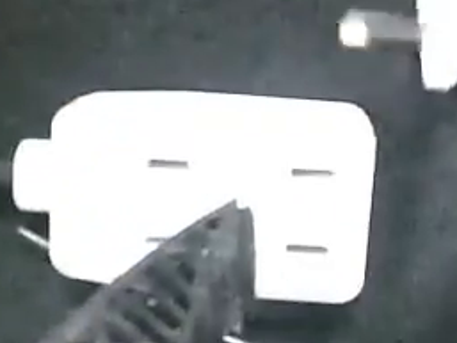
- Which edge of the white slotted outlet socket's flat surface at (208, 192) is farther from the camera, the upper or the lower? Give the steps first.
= Normal (right, down, forward): (-0.15, 0.16, -0.98)
Result: The lower edge
